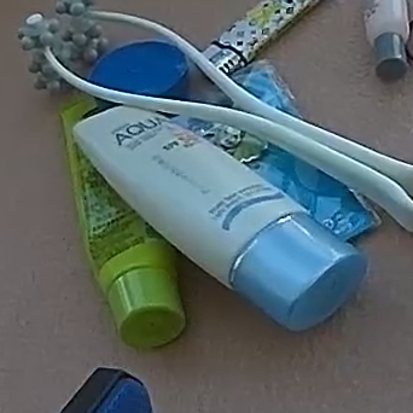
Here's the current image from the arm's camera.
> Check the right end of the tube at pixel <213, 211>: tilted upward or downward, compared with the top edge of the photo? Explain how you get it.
Ends: right <344, 308>; left <87, 109>
Result: Downward.
